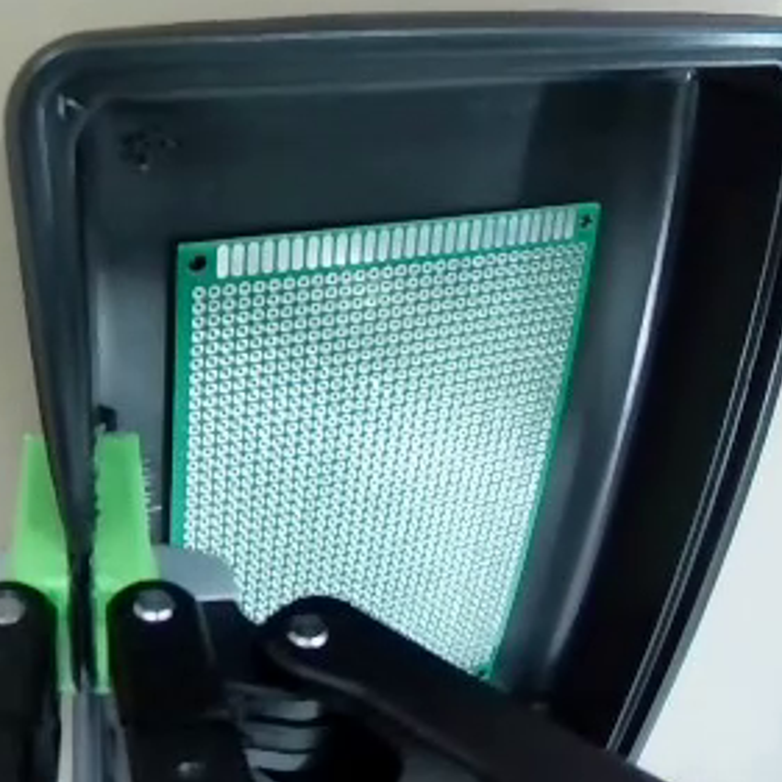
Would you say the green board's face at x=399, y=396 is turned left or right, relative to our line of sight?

Right

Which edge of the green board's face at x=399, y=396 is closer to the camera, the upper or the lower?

Upper

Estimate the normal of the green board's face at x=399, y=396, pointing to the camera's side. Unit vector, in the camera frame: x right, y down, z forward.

[0.44, 0.50, -0.75]

